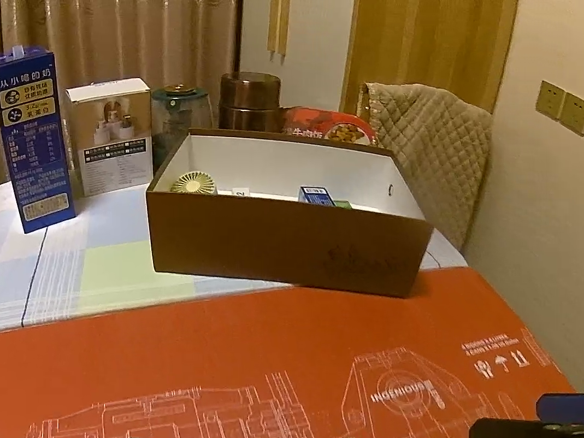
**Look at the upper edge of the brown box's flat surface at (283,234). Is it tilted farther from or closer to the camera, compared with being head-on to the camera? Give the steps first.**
Normal (right, down, forward): [0.01, 0.51, -0.86]
Result: Closer.

